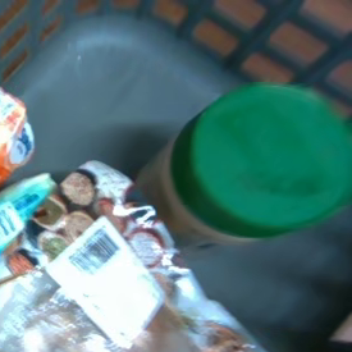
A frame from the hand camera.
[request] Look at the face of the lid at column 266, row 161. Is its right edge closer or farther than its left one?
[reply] Farther
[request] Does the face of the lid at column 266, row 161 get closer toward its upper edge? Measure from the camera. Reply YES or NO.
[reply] NO
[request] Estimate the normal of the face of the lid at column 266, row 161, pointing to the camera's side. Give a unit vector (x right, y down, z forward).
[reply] (0.36, -0.27, -0.89)
